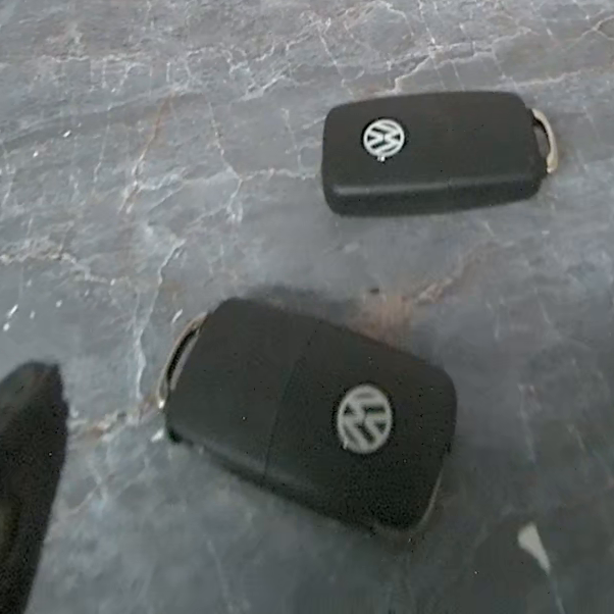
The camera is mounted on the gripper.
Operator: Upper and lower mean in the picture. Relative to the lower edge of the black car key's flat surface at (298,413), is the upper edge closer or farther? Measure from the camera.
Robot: farther
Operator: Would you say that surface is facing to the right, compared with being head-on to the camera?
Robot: no
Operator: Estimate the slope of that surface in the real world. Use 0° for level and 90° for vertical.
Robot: 2°
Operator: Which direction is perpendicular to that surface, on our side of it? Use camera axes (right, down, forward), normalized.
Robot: (-0.16, -0.41, -0.90)
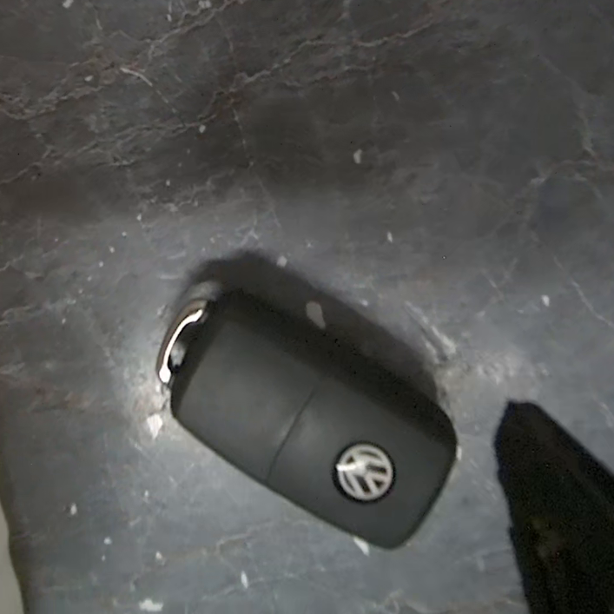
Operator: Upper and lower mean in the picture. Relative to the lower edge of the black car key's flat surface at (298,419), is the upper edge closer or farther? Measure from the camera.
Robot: closer
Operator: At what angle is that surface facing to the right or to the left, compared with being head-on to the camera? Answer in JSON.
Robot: {"direction": "left", "degrees": 3}
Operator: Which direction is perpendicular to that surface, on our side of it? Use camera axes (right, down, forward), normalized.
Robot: (-0.02, 0.36, -0.93)
